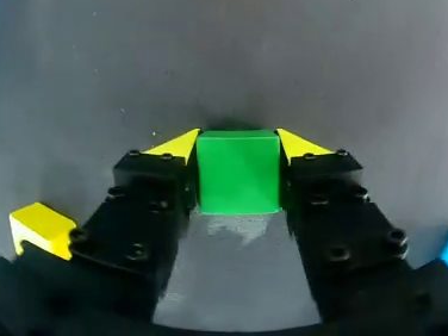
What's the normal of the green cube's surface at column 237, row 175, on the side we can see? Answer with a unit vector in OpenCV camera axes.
(-0.01, 0.30, -0.95)
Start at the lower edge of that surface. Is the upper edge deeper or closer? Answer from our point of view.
closer
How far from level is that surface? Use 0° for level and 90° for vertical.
3°
